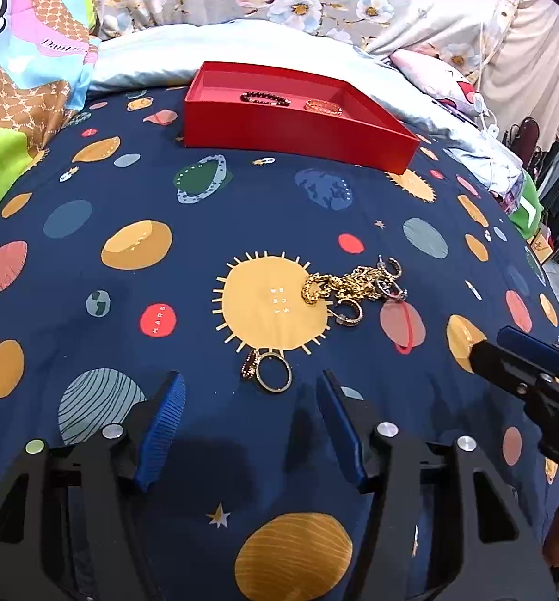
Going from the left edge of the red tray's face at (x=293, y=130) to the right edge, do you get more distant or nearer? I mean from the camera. More distant.
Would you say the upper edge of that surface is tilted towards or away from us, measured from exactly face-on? Towards.
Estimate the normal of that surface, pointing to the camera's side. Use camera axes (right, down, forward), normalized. (0.12, 0.86, -0.50)
